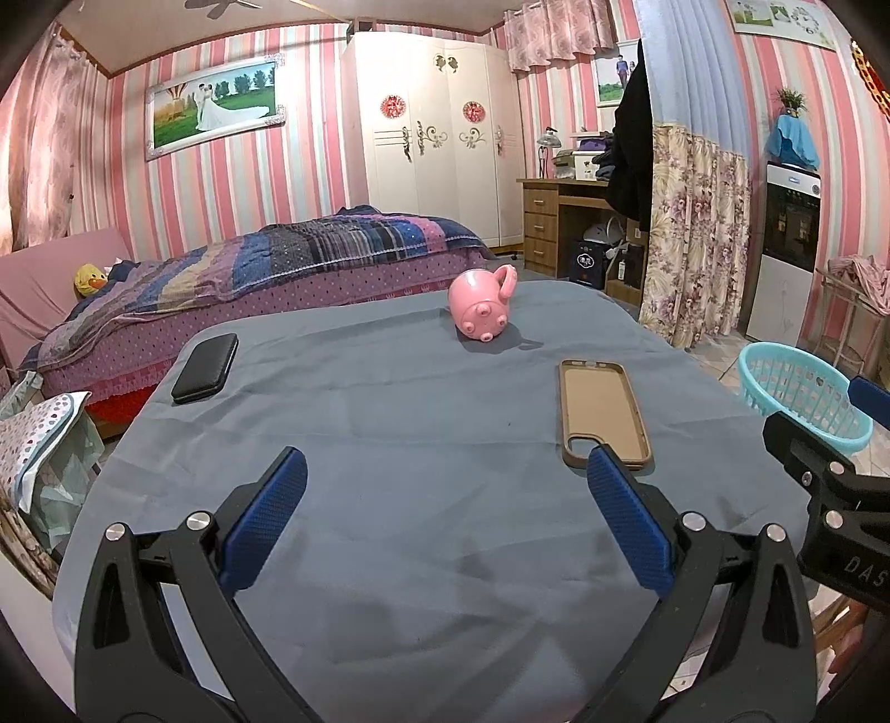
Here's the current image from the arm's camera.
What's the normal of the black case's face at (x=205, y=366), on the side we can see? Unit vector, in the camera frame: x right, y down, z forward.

(-0.05, -0.84, -0.54)

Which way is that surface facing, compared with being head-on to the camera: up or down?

Up.

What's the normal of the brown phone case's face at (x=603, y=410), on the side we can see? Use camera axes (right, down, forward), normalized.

(-0.07, -0.86, -0.51)

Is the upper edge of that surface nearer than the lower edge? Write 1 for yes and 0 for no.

0

